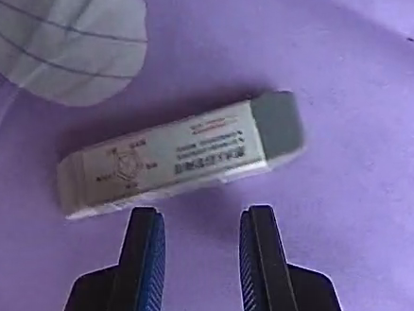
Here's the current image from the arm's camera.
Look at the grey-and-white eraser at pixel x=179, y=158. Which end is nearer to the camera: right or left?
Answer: the right end
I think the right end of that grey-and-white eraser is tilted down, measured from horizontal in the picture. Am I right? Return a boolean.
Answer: false
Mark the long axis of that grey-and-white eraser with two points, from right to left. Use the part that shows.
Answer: x=303, y=122 and x=55, y=191
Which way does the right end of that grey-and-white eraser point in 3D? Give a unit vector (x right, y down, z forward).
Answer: (0.95, -0.26, -0.19)
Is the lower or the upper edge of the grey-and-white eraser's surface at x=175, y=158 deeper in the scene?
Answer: the upper edge
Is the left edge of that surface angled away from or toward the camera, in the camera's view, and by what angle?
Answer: 17° away from the camera
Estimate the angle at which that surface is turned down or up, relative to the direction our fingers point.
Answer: 33° up
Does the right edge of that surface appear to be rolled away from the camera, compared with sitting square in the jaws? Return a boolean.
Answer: false
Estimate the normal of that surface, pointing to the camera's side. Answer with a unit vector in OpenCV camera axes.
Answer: (-0.24, -0.18, -0.95)
